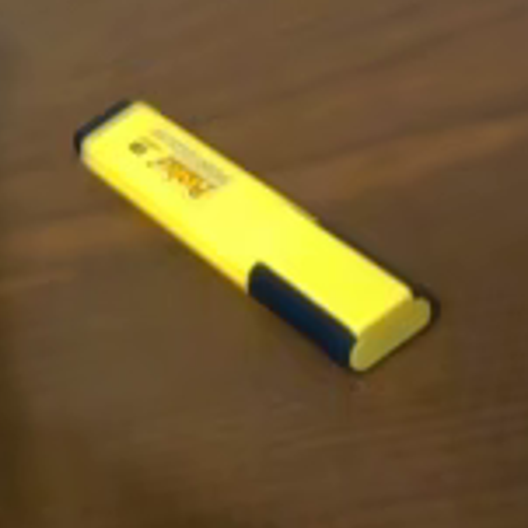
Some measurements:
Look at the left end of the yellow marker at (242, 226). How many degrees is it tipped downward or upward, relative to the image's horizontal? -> Up by 36 degrees.
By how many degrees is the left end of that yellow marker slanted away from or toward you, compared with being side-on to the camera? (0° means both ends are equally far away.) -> Away by 42 degrees.
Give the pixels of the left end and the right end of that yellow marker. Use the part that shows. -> (92, 116) and (407, 346)
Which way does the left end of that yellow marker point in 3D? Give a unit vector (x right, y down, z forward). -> [-0.60, -0.49, 0.63]
